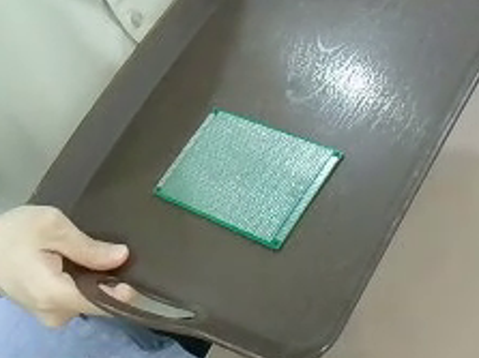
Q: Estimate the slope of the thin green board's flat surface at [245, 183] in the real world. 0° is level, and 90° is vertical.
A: 3 degrees.
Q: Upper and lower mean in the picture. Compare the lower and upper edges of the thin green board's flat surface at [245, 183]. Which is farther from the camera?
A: Upper.
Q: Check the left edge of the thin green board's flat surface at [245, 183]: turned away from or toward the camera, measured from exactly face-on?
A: Away.
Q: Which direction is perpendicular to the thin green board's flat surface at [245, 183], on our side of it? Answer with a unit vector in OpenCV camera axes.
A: [-0.40, -0.55, -0.73]
